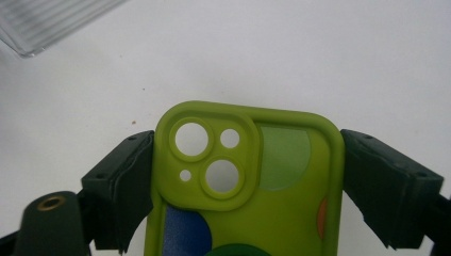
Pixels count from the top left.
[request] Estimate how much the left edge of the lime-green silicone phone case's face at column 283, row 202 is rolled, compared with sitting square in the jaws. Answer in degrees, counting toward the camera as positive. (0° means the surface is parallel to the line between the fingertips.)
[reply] -1
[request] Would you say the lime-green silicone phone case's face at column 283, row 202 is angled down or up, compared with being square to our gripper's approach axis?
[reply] up
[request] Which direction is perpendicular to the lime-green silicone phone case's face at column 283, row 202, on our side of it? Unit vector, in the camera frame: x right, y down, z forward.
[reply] x=0.00, y=0.02, z=-1.00
